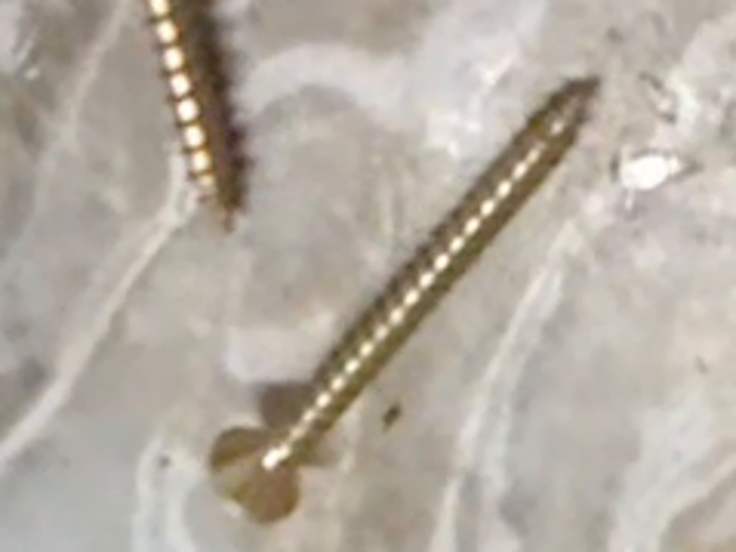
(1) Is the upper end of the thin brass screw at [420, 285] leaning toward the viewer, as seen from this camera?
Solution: yes
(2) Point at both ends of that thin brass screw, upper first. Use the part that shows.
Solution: [594, 83] and [232, 502]
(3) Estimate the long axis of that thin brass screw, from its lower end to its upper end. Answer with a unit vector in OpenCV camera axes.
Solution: x=0.51, y=-0.58, z=-0.63
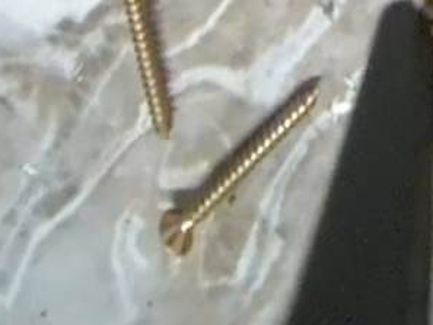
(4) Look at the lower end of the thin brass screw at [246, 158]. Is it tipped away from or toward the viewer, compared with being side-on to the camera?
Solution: away
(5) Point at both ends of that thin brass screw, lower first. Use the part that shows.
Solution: [163, 241] and [321, 82]
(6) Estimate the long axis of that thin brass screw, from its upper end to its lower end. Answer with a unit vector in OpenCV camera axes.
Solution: x=-0.59, y=0.47, z=0.66
